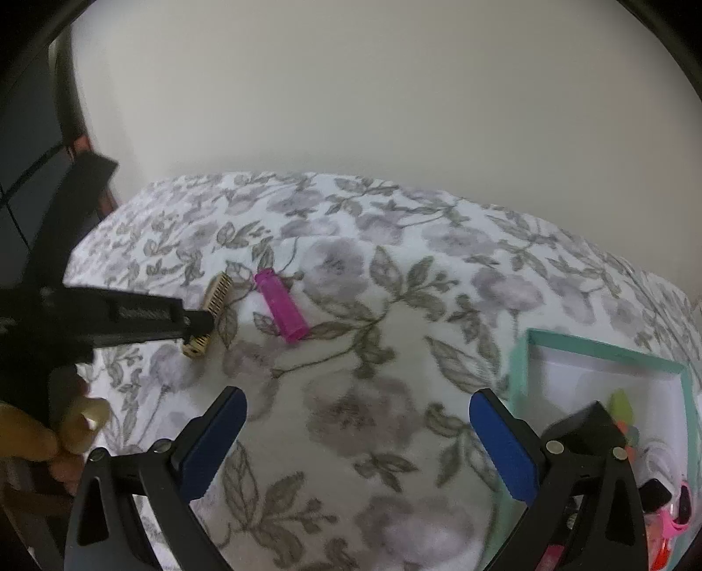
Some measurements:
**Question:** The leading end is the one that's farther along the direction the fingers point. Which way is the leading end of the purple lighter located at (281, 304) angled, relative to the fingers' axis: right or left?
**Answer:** left

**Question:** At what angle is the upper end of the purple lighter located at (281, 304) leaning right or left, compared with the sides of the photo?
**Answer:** 28 degrees left

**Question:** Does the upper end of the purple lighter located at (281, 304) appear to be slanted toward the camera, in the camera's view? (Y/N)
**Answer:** N

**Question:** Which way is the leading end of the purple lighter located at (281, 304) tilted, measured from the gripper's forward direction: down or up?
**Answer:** up

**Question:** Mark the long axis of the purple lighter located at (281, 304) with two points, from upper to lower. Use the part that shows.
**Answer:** (263, 269) and (299, 339)

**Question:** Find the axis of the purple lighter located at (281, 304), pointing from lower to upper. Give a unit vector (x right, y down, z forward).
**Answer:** (-0.51, -0.63, 0.59)

